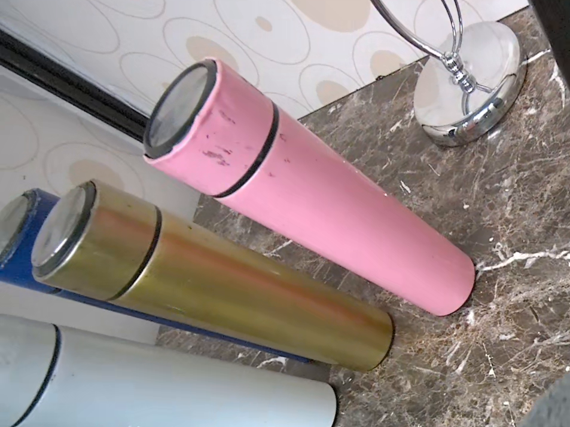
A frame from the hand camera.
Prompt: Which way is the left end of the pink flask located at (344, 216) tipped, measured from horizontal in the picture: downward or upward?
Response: up

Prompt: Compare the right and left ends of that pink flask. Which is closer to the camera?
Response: left

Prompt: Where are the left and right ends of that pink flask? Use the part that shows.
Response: (162, 95) and (467, 297)

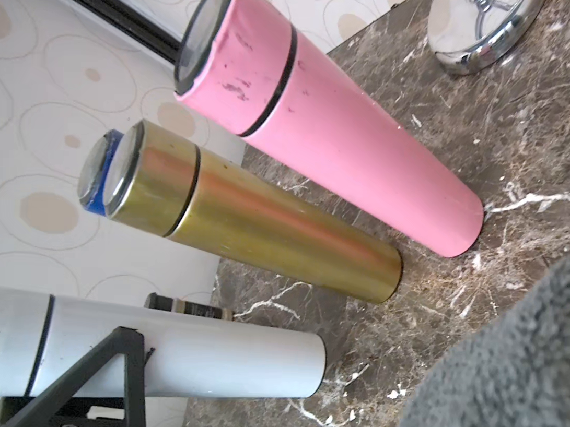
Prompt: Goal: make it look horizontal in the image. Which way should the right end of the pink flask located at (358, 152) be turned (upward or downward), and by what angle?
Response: turn it up by 37 degrees

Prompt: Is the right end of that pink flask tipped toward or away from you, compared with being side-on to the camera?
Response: away

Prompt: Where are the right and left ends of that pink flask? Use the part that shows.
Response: (475, 239) and (188, 26)

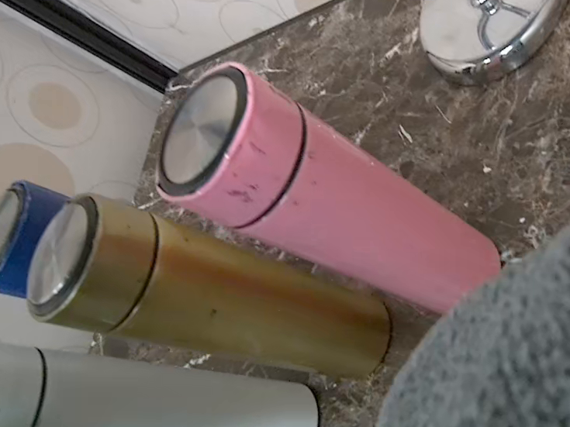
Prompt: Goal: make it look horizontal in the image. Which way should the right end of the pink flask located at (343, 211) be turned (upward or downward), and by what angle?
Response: turn it up by 28 degrees

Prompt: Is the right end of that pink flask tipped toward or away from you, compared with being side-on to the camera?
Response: away

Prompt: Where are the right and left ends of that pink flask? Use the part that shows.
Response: (490, 289) and (170, 119)

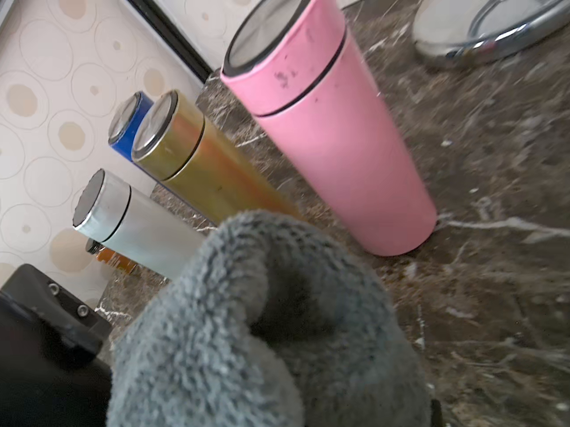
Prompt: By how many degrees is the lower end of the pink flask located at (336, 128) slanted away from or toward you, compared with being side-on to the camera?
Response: away by 47 degrees

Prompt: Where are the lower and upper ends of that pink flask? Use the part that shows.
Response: (415, 248) and (256, 4)

